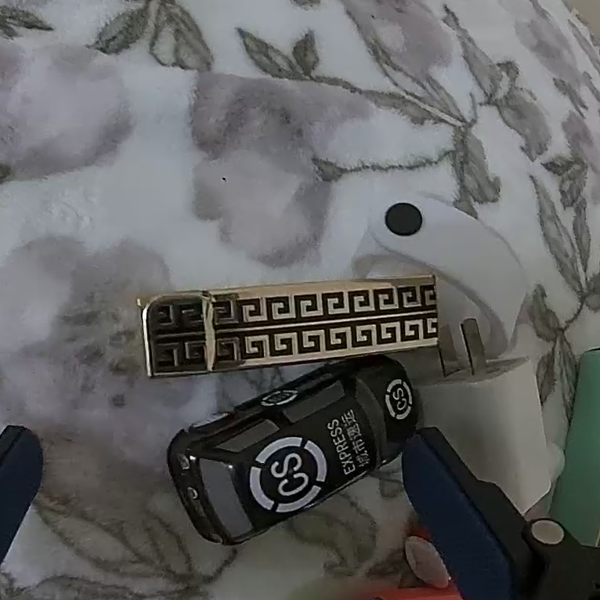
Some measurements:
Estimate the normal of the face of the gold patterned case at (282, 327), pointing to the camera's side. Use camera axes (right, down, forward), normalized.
x=0.30, y=-0.02, z=-0.96
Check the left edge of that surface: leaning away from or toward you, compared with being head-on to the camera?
toward me
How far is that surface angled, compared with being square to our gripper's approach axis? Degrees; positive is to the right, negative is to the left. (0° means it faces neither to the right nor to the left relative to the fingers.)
7
